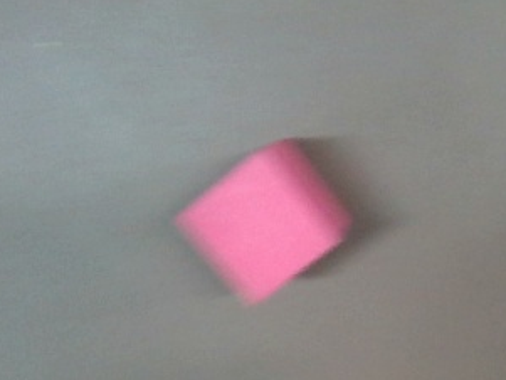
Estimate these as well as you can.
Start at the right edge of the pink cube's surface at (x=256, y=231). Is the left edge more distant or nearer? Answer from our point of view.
More distant.
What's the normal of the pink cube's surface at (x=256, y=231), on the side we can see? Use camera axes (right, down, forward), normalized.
x=-0.27, y=0.18, z=-0.95
